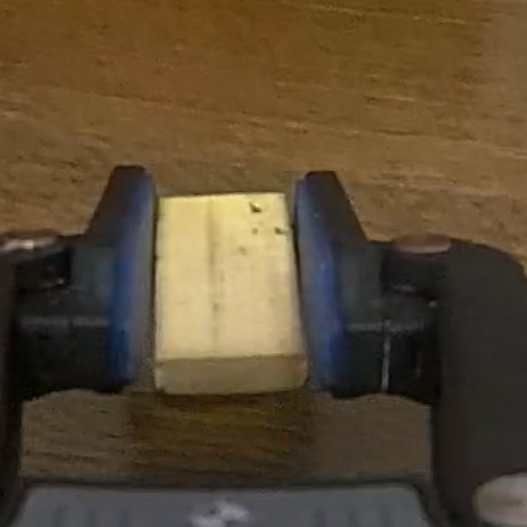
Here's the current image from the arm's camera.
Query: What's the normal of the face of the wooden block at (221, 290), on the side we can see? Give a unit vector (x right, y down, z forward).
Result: [0.02, -0.61, -0.79]
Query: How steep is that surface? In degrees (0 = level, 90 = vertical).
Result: 5°.
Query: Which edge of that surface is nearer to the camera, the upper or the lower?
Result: Lower.
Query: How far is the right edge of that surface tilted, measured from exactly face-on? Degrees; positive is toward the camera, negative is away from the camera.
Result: 0
